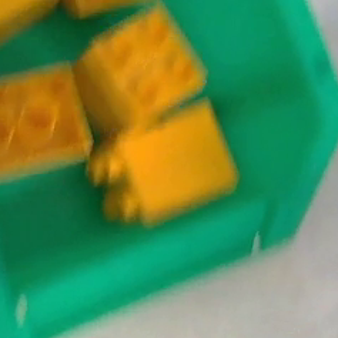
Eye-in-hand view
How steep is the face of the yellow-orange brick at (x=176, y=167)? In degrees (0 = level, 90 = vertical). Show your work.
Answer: Normal (right, down, forward): x=0.43, y=-0.09, z=-0.90
Up: x=0.42, y=-0.09, z=-0.90
Result: 1°
